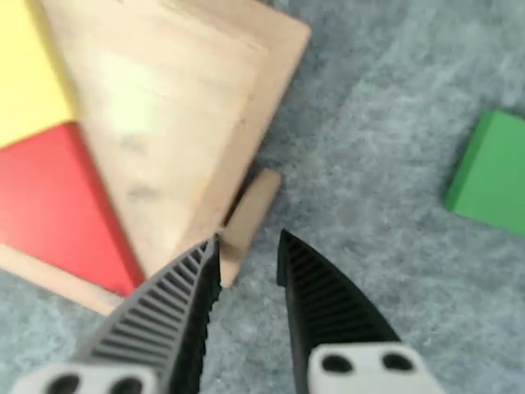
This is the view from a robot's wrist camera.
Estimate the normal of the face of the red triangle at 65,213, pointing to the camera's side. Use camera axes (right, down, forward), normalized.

x=-0.09, y=0.16, z=-0.98

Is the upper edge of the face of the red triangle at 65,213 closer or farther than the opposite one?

closer

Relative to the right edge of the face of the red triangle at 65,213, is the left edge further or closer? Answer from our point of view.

further

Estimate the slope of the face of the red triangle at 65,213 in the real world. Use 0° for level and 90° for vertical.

2 degrees

